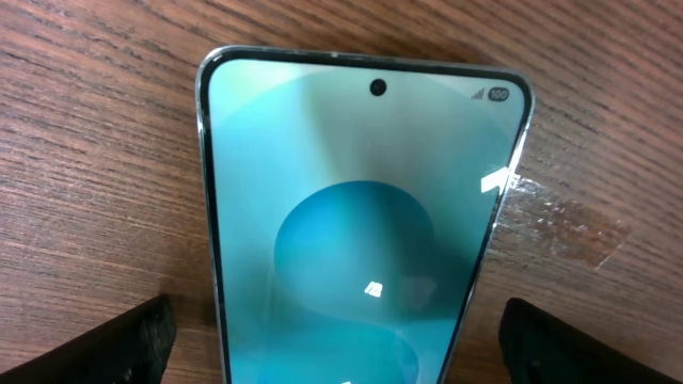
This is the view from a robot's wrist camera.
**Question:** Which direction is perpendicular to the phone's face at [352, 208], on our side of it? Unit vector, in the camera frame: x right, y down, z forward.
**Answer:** x=0.11, y=0.43, z=-0.90

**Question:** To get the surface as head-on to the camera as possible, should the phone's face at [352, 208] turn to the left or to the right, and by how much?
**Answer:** turn it 9 degrees left

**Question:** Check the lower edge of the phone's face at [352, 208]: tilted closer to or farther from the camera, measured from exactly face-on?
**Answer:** farther

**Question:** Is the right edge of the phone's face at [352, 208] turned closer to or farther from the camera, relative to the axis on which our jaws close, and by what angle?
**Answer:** 7 degrees farther

